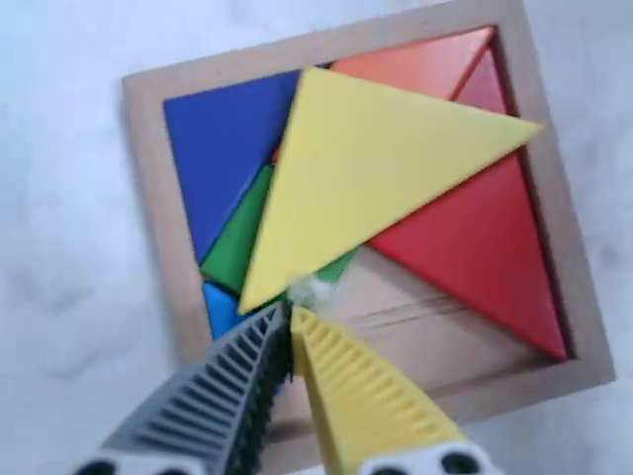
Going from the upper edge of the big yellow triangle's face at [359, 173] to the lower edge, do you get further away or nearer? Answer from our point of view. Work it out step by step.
Normal (right, down, forward): x=0.01, y=-0.09, z=-1.00
Result: Nearer
